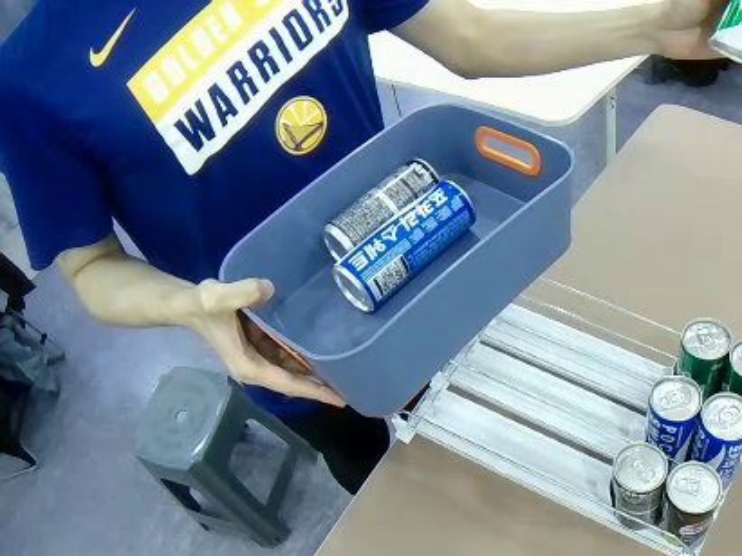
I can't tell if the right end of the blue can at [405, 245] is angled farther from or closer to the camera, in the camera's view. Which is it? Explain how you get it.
Ends: right [466, 195]; left [345, 296]
Axis, left to right (right, down, forward): (0.72, -0.63, 0.28)
Result: Farther from the camera

